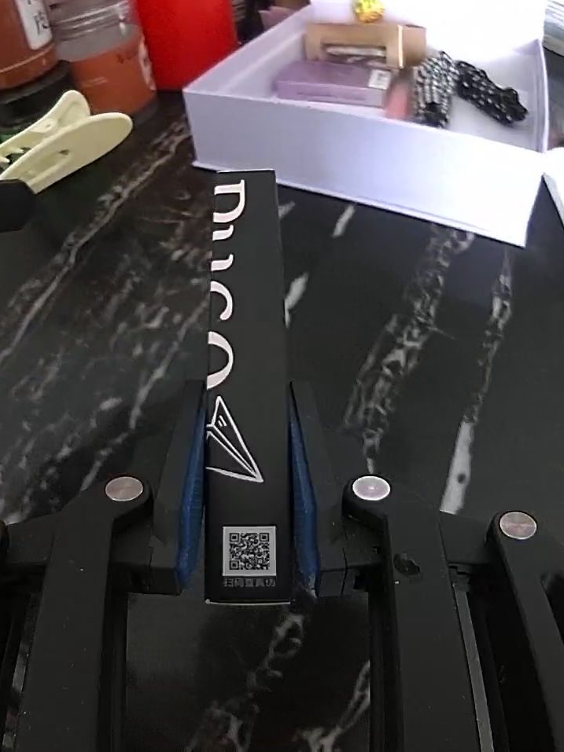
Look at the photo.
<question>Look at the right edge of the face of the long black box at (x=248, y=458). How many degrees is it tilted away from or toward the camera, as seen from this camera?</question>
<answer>4 degrees toward the camera</answer>
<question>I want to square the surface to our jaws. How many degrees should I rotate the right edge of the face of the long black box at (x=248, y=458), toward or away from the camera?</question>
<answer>turn it 5 degrees away from the camera</answer>
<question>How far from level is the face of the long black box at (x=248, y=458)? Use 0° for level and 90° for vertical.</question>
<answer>6 degrees</answer>
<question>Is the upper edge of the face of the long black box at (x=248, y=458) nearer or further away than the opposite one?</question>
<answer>further away</answer>
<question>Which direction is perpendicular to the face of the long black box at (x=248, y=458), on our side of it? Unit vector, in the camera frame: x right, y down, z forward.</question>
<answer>[-0.02, -0.44, -0.90]</answer>
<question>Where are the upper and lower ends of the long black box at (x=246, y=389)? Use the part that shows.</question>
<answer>(x=242, y=170) and (x=250, y=604)</answer>
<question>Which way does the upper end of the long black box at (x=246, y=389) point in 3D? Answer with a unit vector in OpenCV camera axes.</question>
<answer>[-0.05, -0.90, 0.42]</answer>
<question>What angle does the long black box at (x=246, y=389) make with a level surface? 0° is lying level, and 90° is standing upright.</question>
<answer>7 degrees</answer>
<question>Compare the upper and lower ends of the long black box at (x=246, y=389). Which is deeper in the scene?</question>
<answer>the upper end</answer>
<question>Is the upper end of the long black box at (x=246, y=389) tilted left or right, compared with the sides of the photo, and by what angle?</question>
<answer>1 degree left</answer>
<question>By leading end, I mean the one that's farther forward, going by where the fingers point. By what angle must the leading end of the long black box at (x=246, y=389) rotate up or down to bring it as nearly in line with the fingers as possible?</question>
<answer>turn it 37 degrees down</answer>
